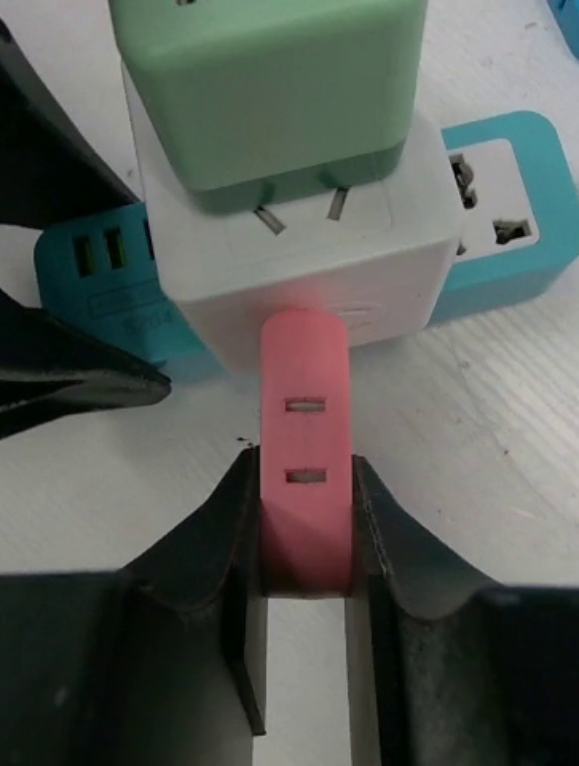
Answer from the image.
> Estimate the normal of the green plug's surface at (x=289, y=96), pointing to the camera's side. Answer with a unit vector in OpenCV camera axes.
x=0.20, y=0.93, z=-0.30
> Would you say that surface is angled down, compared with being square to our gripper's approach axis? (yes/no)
Yes
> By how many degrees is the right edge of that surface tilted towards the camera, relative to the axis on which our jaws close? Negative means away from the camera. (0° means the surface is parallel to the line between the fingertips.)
-12
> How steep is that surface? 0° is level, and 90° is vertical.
77°
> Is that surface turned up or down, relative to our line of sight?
Down
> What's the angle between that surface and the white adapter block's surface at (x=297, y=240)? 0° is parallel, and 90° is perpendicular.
80°
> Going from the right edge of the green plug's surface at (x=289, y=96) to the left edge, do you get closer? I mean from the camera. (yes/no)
Yes
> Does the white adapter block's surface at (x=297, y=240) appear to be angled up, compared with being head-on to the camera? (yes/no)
Yes
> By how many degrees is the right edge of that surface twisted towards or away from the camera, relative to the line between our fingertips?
2° towards
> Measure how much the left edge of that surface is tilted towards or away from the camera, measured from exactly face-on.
3° away
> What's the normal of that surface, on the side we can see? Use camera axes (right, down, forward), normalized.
x=-0.07, y=-0.13, z=-0.99
